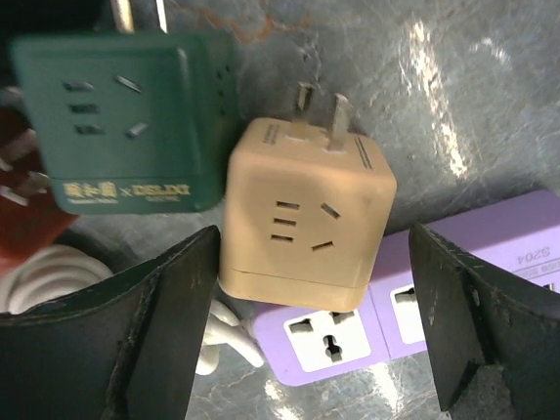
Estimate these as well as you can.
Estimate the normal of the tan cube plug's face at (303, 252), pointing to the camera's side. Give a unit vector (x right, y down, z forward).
(-0.09, 0.42, -0.90)
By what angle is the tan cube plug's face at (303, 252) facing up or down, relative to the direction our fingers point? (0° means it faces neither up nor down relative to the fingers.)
Up by 29°
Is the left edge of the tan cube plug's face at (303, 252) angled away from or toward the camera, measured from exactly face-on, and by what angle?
Away by 2°
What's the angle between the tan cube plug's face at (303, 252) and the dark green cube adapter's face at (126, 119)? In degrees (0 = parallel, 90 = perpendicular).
2°
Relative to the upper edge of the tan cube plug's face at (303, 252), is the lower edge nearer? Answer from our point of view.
No
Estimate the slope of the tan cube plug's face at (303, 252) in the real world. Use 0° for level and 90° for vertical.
2°
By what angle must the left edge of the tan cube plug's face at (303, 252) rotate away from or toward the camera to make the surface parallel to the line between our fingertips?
0°
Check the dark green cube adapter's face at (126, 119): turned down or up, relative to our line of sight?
Down
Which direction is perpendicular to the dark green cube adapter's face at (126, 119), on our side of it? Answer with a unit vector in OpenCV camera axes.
(-0.06, 0.44, -0.90)
